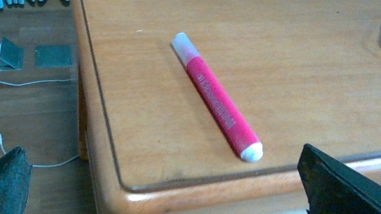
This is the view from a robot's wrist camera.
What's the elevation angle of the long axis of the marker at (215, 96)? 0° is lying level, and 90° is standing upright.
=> 0°
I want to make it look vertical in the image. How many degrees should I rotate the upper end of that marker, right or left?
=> turn it 33° right
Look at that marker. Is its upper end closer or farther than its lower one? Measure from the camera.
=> farther
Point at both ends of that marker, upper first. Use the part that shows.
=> (176, 35) and (256, 161)
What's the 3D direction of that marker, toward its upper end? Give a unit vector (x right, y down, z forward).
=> x=-0.37, y=-0.70, z=0.61
